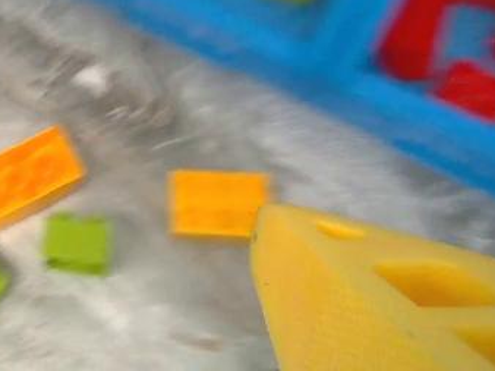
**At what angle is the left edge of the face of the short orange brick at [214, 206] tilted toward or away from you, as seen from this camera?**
7° toward

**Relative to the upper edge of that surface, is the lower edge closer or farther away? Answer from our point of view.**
closer

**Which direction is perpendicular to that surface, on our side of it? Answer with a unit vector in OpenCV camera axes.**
[0.17, -0.29, -0.94]

